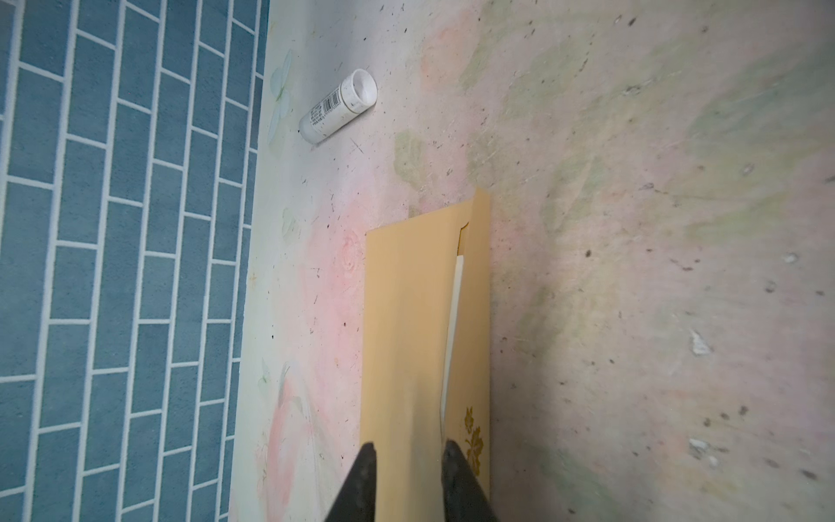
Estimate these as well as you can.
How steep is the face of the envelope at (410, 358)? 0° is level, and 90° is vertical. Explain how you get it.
Normal (right, down, forward): [-0.71, -0.13, -0.69]
Up: [-0.70, -0.12, -0.70]
Result: 1 degree
